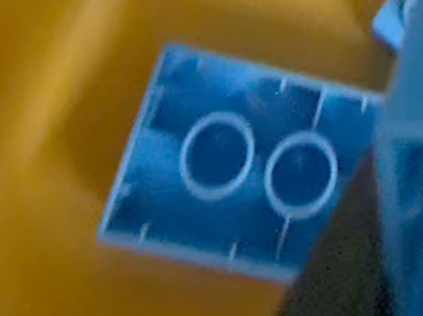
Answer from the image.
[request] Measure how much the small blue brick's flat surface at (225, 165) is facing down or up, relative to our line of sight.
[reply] 6 degrees down.
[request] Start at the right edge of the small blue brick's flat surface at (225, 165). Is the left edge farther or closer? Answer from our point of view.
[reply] Farther.
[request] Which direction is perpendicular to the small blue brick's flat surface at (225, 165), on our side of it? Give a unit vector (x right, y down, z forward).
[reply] (-0.17, 0.09, -0.98)
